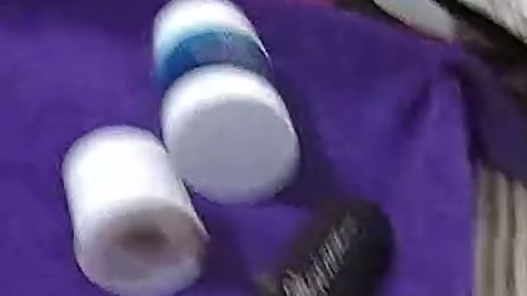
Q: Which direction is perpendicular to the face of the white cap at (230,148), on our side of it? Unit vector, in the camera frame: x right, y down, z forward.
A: (0.11, 0.48, -0.87)
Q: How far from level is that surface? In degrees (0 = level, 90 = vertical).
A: 87 deg
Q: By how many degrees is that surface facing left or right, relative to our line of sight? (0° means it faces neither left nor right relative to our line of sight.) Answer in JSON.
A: {"direction": "right", "degrees": 5}
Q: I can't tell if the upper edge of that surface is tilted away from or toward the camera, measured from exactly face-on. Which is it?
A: Toward
